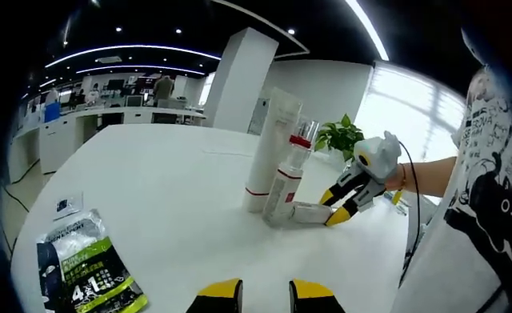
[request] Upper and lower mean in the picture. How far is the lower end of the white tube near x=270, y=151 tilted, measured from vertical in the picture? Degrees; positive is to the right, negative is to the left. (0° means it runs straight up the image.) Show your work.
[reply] Ends: lower x=251, y=212; upper x=289, y=92
Result: -18
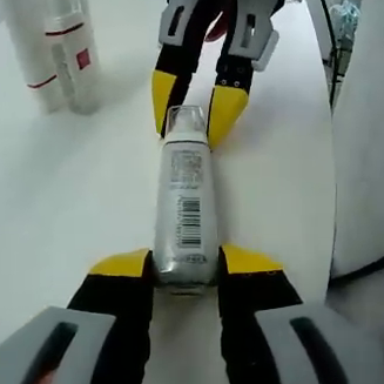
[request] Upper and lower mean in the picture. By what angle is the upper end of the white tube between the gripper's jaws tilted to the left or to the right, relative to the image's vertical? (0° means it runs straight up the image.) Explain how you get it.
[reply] Ends: upper x=187, y=106; lower x=186, y=294
Result: Right by 1 degree.
